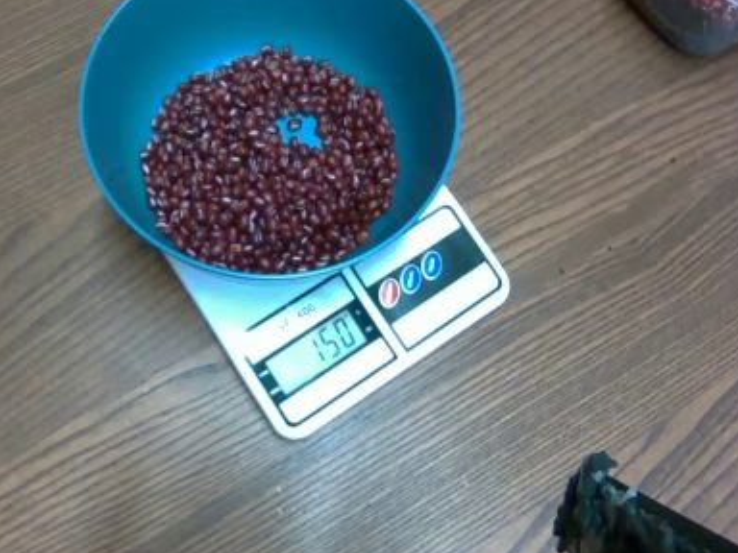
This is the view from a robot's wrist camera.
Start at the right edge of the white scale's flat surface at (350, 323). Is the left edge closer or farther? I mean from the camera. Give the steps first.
Normal (right, down, forward): [0.20, -0.21, -0.96]
Result: closer

